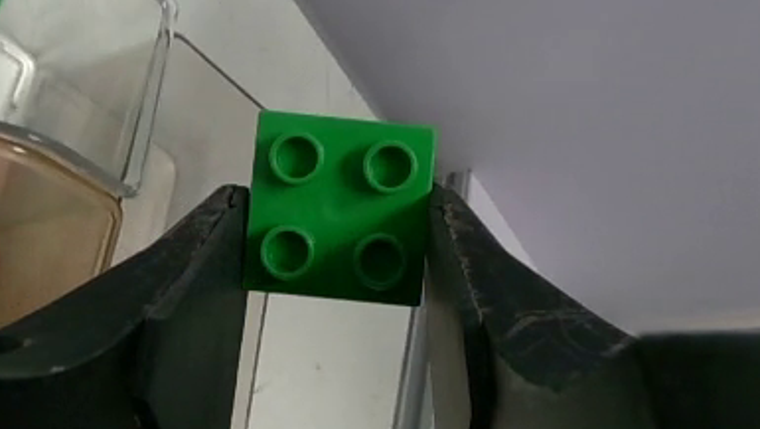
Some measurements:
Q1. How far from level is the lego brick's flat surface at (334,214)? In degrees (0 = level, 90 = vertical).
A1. 62 deg

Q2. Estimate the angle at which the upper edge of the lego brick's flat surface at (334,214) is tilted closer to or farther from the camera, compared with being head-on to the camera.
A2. closer by 4 deg

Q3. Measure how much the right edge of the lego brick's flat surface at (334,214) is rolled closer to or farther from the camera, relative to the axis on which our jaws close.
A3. farther by 1 deg

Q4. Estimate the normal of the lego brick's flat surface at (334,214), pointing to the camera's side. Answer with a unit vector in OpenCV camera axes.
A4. [0.02, 0.07, -1.00]

